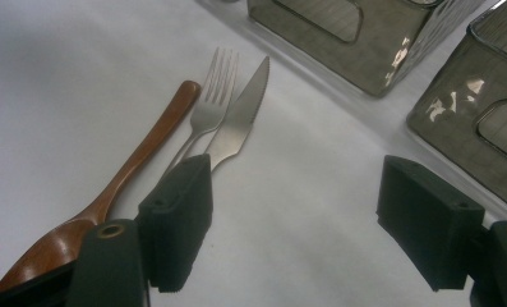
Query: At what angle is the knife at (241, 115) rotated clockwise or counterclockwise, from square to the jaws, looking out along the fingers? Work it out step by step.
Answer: Ends: upper (271, 58); lower (211, 171)
Axis, lower to upper (right, down, forward): [0.38, -0.81, 0.45]
Fingers: [0.05, -0.31, 0.95]
Result: clockwise by 29 degrees
